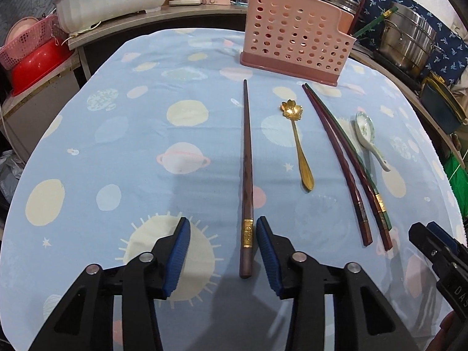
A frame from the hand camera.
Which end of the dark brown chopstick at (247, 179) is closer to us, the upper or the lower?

lower

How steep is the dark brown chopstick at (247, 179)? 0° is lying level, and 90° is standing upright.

1 deg

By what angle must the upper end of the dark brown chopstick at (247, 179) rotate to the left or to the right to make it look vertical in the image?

0 deg

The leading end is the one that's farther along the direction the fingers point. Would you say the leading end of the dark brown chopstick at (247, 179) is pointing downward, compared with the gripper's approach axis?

nope

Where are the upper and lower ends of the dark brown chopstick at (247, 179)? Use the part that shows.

(244, 79) and (245, 278)

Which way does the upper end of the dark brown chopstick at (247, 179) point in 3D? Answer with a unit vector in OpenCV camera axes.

(0.04, -0.82, 0.58)

